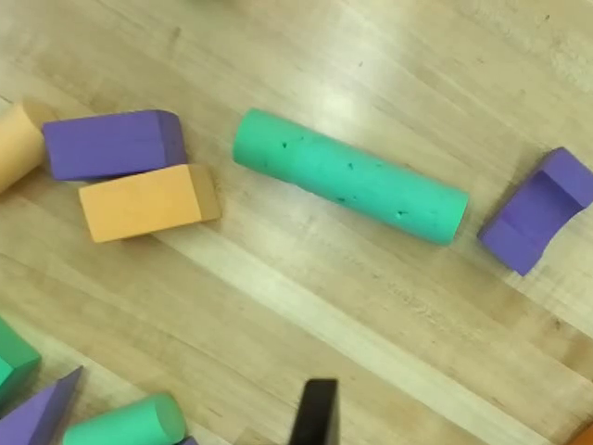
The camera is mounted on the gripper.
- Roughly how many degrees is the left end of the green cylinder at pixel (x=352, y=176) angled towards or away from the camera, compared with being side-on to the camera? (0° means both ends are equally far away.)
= away from the camera by 10°
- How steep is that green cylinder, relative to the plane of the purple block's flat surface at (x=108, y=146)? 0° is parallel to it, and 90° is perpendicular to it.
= 4°
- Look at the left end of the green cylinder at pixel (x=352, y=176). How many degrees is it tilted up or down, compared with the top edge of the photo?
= up by 23°
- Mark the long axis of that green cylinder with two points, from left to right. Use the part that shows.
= (x=238, y=128) and (x=460, y=222)
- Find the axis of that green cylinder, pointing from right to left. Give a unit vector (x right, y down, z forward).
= (-0.90, -0.38, 0.22)
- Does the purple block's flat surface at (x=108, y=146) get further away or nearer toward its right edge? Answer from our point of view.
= nearer
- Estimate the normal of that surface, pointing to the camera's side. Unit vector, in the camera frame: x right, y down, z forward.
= (-0.18, 0.01, -0.98)
